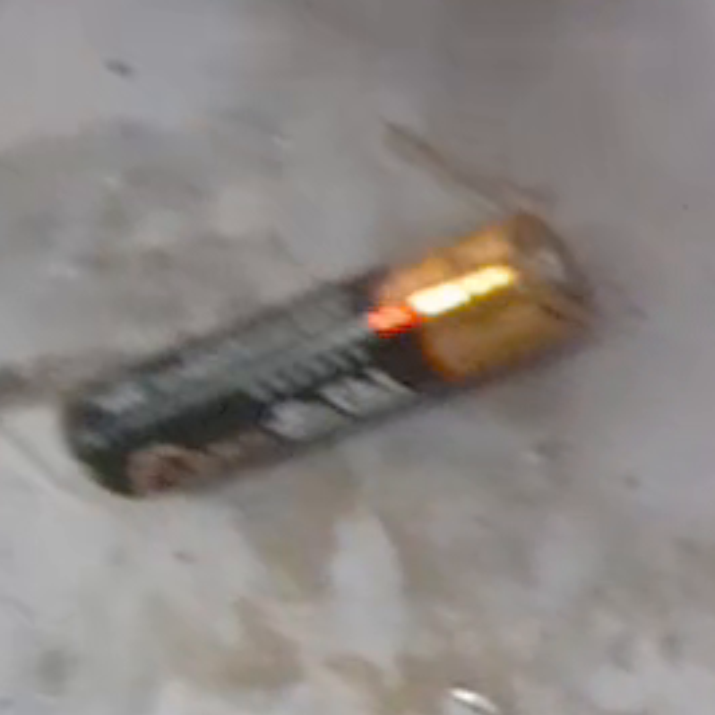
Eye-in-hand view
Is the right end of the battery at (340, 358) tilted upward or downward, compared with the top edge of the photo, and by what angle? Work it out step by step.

Ends: right (575, 266); left (78, 460)
Result: upward by 21°

